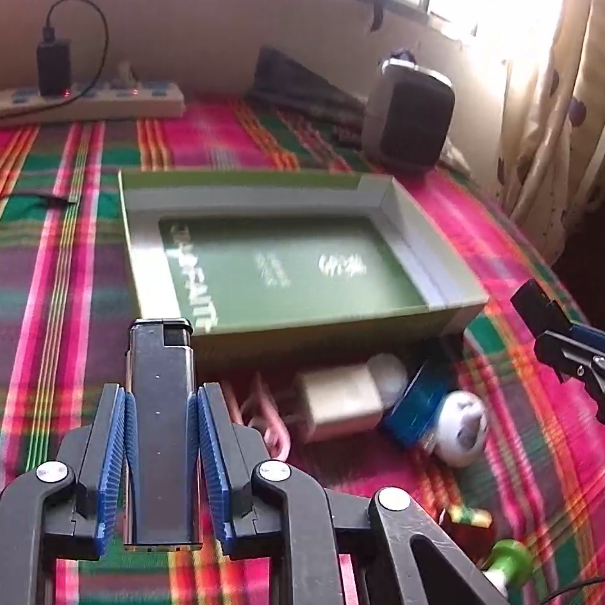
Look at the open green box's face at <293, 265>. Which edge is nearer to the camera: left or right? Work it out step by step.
Normal (right, down, forward): x=0.32, y=-0.66, z=-0.68
Result: The left edge.
